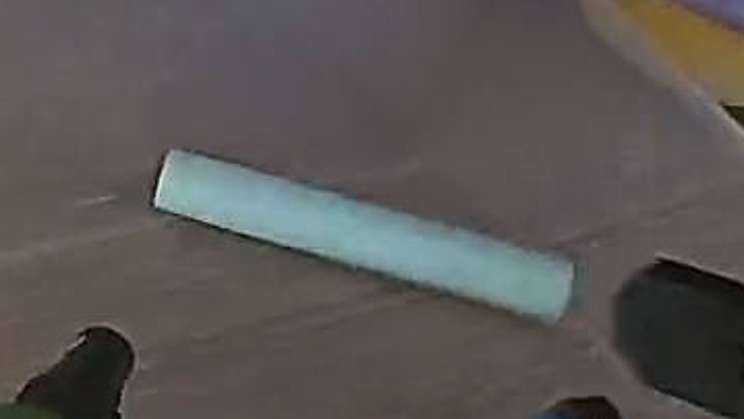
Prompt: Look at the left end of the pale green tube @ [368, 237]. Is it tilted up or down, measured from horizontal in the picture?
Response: Up

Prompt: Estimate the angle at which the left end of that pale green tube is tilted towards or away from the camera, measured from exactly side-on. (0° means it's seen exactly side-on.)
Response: 5 degrees towards

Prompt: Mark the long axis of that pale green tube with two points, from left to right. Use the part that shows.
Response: [155, 176] and [580, 297]

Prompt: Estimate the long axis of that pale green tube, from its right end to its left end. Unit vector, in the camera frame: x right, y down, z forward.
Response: x=-0.96, y=-0.28, z=-0.08

